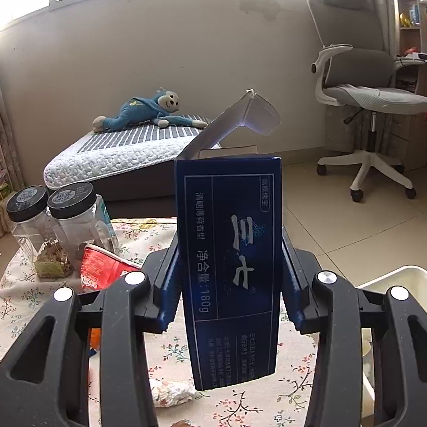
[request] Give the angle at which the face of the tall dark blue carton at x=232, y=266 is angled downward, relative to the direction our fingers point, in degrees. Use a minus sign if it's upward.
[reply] -19
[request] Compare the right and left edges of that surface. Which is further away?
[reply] the right edge
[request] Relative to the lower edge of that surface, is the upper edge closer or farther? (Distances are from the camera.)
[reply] closer
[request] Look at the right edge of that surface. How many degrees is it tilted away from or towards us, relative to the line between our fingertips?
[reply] 9° away from us
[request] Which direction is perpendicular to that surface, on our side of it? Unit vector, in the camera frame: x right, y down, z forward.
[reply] x=0.09, y=0.11, z=-0.99
